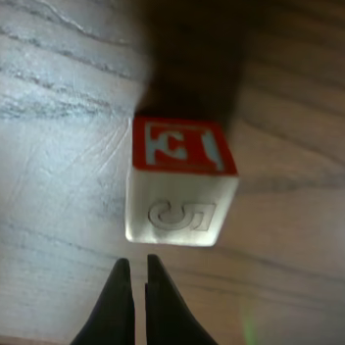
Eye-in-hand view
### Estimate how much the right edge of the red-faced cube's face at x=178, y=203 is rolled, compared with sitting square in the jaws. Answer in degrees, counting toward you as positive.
0

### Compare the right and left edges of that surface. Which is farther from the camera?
the right edge

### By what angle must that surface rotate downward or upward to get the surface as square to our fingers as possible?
turn it upward by 8°

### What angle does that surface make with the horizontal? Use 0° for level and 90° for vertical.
5°

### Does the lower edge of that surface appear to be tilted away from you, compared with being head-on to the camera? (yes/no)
yes

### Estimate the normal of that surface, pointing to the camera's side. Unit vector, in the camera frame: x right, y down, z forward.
x=0.10, y=0.55, z=-0.83

